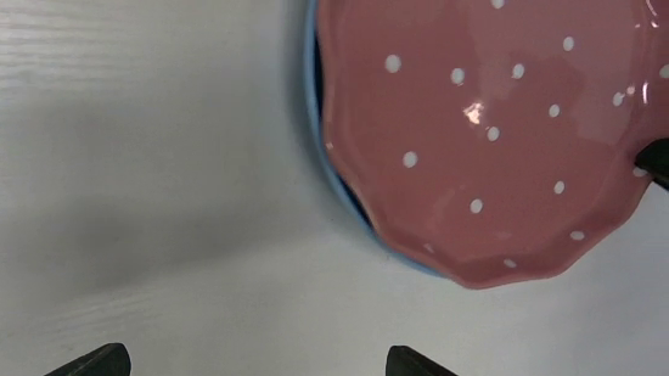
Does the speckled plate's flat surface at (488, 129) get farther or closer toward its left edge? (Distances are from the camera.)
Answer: Closer
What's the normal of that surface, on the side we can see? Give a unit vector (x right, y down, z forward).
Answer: x=0.41, y=0.04, z=-0.91
